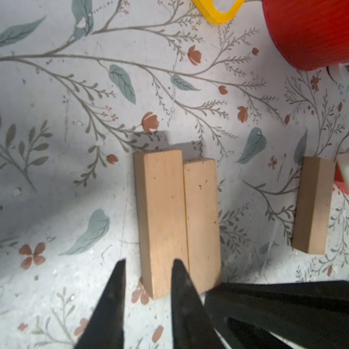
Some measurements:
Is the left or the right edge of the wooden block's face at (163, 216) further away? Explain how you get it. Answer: Normal (right, down, forward): (0.53, 0.12, -0.84)
Result: Right
